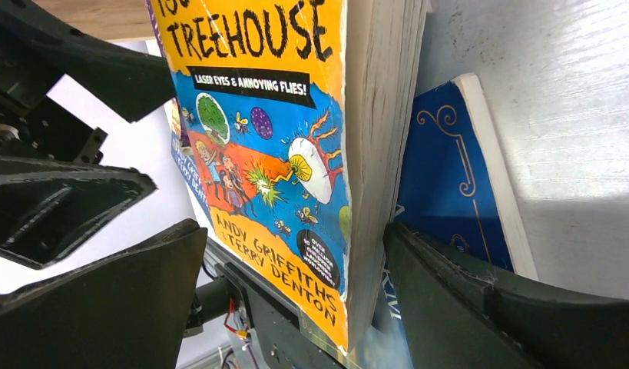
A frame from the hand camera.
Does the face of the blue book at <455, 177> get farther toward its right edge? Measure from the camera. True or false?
False

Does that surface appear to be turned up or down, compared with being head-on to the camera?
Down

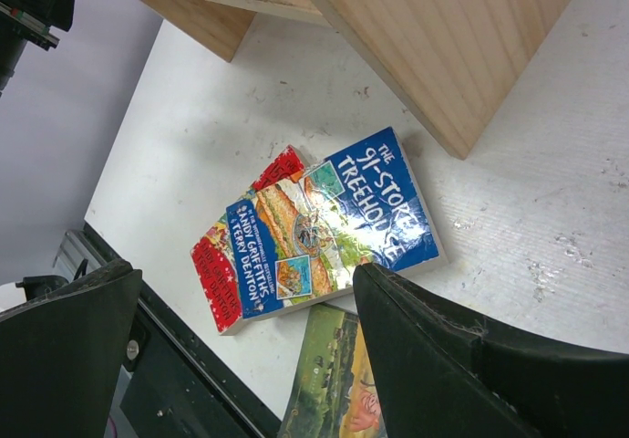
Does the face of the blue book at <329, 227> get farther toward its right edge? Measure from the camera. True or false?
False

